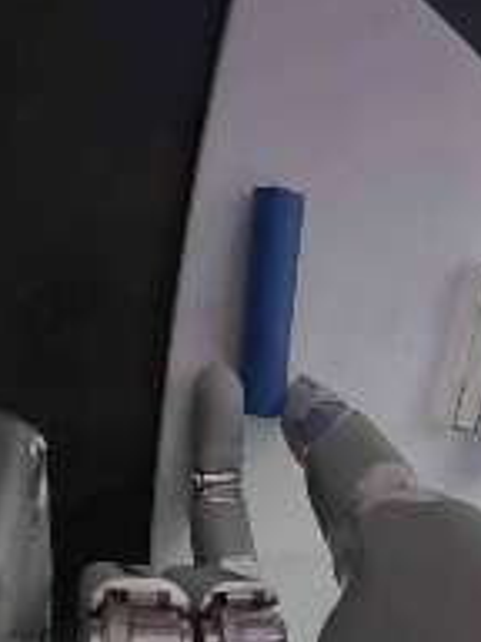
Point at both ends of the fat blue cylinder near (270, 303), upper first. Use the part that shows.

(281, 188) and (260, 416)

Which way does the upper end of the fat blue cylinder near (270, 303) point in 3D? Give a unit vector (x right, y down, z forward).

[0.09, -0.99, -0.10]

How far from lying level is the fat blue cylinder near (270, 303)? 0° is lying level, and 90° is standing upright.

1°.

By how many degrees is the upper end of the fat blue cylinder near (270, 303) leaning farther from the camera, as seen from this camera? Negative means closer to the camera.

-4

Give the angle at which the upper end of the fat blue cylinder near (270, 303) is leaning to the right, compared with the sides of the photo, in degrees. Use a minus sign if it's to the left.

5

